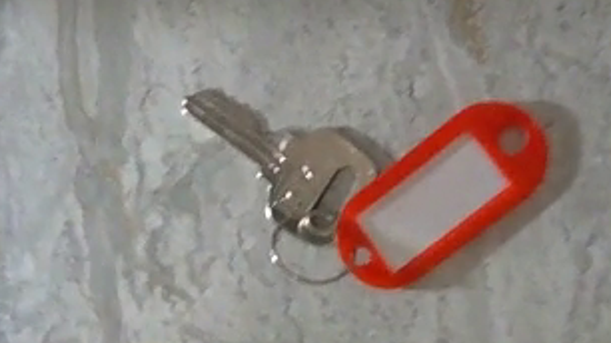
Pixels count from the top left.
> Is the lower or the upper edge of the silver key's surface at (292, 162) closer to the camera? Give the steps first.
Normal (right, down, forward): x=-0.44, y=-0.16, z=-0.89
Result: the lower edge
